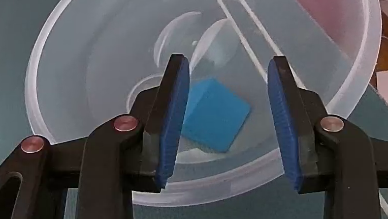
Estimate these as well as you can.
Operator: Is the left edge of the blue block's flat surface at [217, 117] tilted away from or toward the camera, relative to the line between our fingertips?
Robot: toward
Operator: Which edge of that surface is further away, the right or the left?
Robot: right
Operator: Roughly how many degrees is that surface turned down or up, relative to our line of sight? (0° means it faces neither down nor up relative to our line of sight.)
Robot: down by 1 degree
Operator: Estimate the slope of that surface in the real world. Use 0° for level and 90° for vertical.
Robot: 39 degrees
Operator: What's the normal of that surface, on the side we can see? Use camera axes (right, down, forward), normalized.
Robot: (0.14, 0.00, -0.99)
